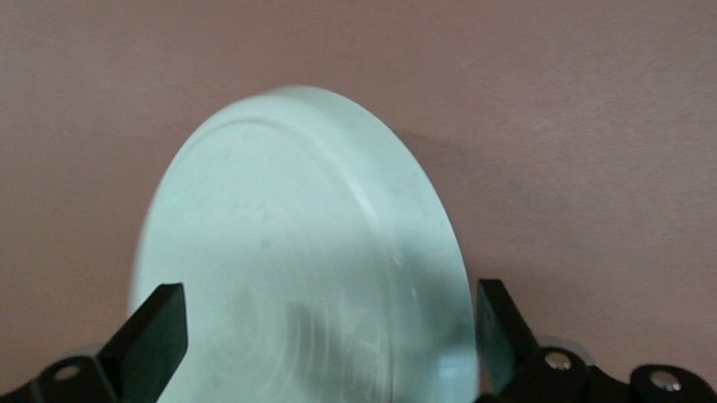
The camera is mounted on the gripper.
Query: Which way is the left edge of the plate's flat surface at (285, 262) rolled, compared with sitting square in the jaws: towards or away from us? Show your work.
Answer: Normal (right, down, forward): x=-0.54, y=0.08, z=-0.84
Line between the fingertips: x=1.00, y=-0.02, z=-0.02
Result: away from us
